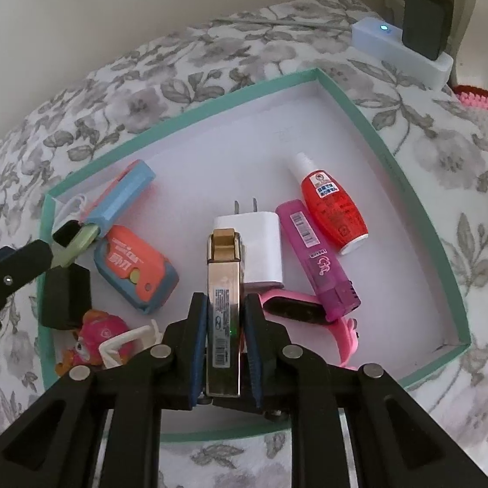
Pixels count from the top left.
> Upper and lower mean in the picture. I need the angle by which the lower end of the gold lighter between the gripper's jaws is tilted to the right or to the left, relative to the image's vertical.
0 degrees
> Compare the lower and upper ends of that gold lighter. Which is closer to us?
The lower end
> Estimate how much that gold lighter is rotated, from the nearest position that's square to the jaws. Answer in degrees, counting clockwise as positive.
0
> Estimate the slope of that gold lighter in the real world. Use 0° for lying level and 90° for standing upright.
3 degrees
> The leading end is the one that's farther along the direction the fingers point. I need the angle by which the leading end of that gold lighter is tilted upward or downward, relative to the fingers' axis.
50 degrees upward
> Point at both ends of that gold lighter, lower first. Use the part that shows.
(224, 396) and (224, 228)
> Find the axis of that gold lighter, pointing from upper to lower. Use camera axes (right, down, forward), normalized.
x=0.03, y=0.92, z=-0.38
